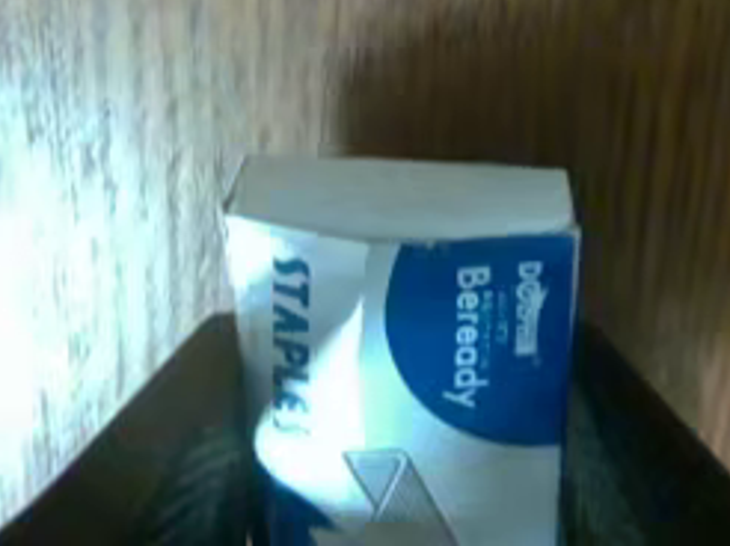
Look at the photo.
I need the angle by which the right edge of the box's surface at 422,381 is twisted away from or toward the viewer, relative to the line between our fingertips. 0 degrees
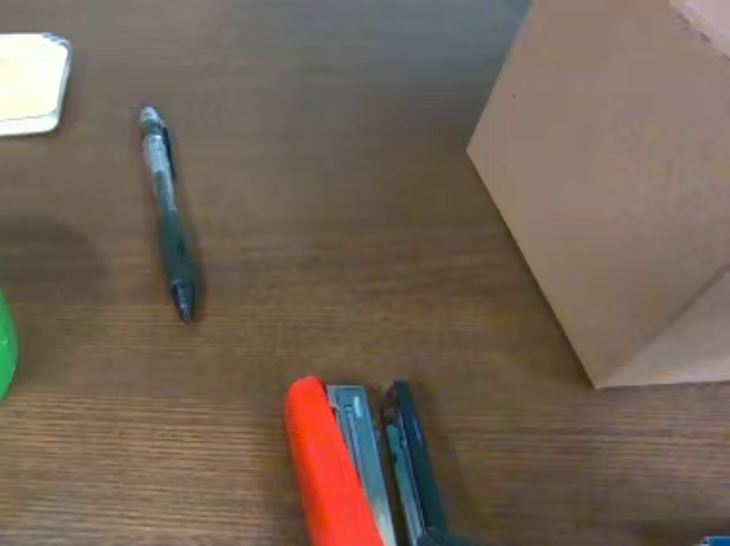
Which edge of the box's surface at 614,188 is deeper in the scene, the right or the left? The left edge
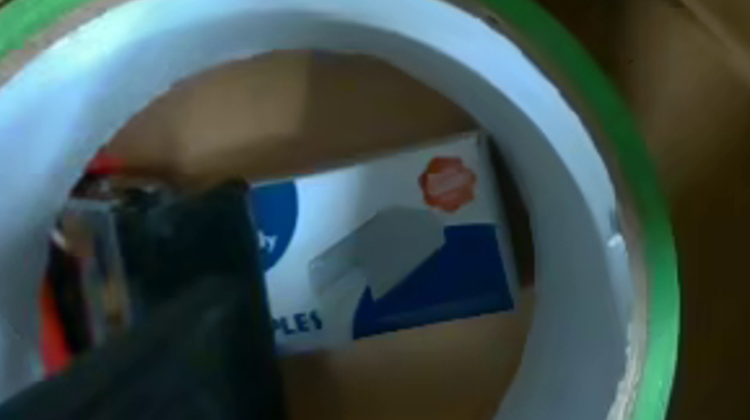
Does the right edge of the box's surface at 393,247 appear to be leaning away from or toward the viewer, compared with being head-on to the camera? Toward the viewer
